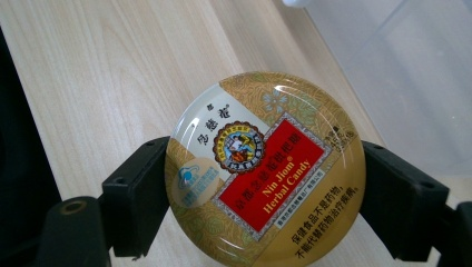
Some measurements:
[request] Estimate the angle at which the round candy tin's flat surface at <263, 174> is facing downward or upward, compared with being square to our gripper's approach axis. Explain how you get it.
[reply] Normal (right, down, forward): (-0.02, -0.10, -1.00)
Fingers: (-0.01, -0.31, 0.95)
Result: 23° up
